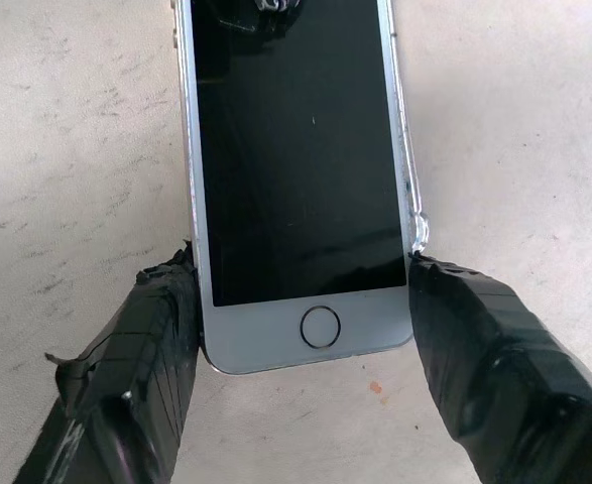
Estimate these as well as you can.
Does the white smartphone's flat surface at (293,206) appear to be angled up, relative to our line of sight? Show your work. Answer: Normal (right, down, forward): x=0.27, y=-0.07, z=-0.96
Result: yes
